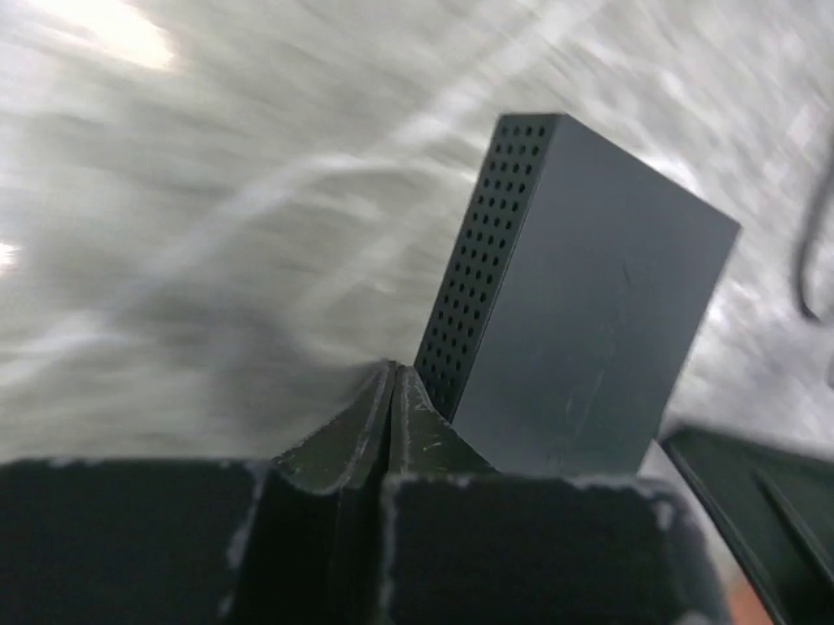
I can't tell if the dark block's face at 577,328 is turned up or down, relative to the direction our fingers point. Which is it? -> Up
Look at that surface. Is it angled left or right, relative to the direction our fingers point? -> Right
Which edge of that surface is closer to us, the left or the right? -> Left
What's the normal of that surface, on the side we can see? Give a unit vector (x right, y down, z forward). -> x=0.42, y=0.23, z=-0.88
